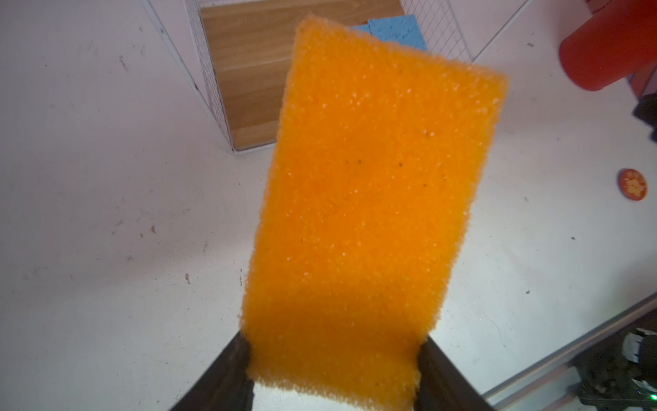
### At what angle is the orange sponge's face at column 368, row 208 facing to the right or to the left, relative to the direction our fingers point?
1° left

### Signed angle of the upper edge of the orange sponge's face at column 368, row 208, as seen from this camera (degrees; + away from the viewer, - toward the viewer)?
-6

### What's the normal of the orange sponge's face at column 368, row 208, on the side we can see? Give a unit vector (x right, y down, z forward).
[-0.02, 0.09, -1.00]

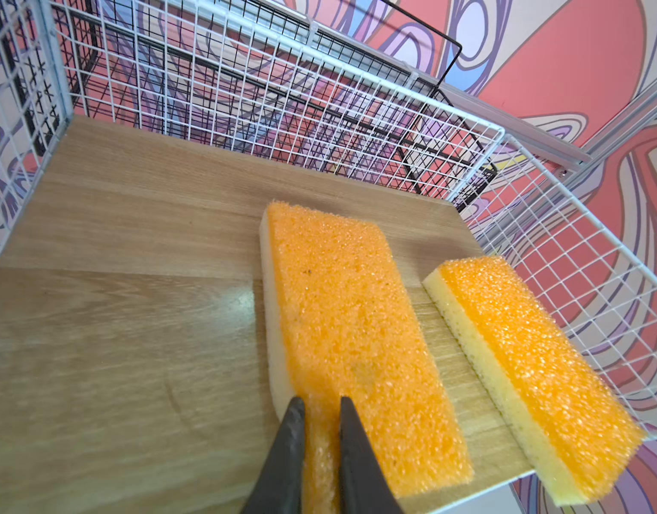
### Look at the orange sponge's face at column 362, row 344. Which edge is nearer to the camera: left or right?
Left

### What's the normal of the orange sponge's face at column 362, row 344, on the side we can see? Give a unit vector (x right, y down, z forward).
[0.45, -0.60, -0.66]

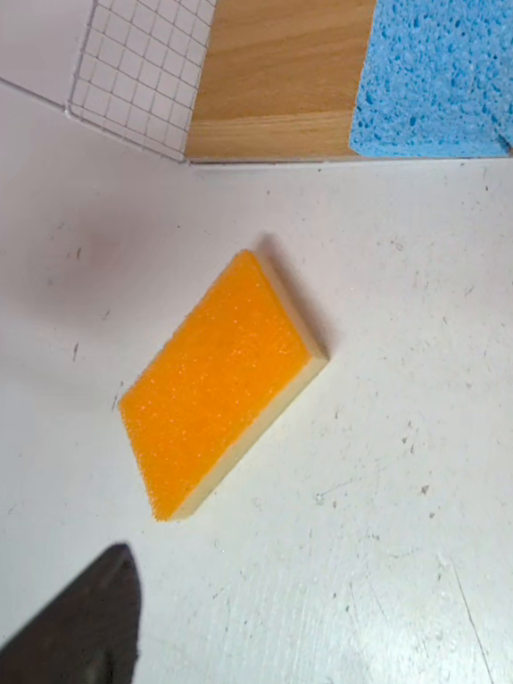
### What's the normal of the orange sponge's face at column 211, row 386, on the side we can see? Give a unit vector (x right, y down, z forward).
[-0.69, -0.10, -0.72]

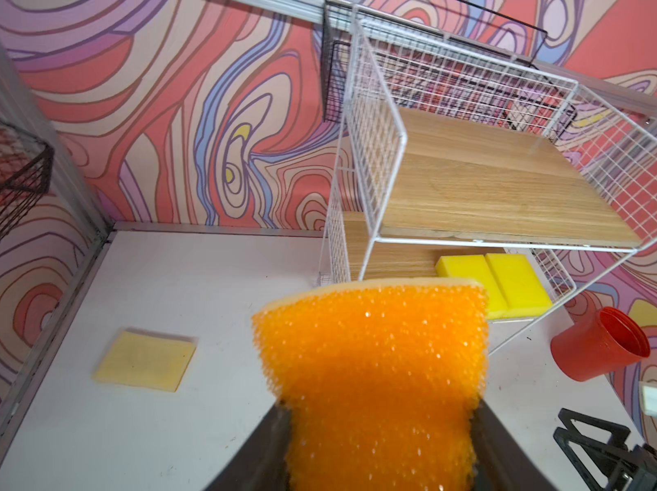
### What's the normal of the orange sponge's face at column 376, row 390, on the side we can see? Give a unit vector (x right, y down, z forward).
[-0.16, -0.06, -0.99]

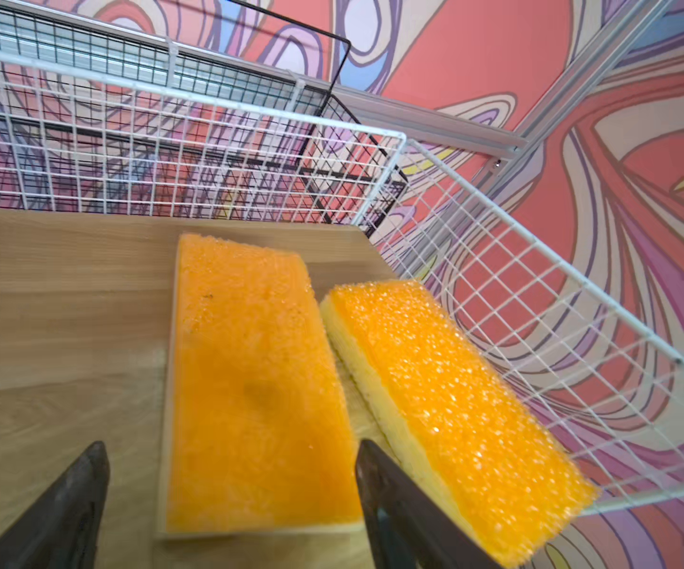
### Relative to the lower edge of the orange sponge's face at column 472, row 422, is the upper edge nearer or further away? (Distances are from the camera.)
Further away

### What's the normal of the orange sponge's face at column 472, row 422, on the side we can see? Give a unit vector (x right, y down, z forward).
[0.45, -0.65, -0.61]

